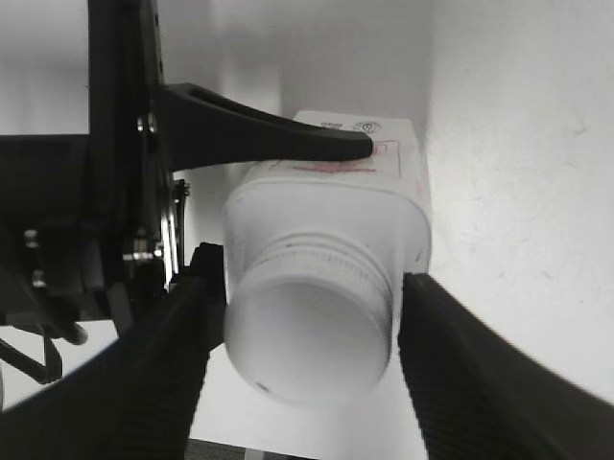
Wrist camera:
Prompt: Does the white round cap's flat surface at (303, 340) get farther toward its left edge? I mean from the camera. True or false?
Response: true

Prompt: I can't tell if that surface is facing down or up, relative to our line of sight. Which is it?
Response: down

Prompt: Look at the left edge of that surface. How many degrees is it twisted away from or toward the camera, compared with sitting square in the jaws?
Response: away by 11°

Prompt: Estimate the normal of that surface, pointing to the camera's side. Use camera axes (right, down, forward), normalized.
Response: x=-0.17, y=0.39, z=-0.90

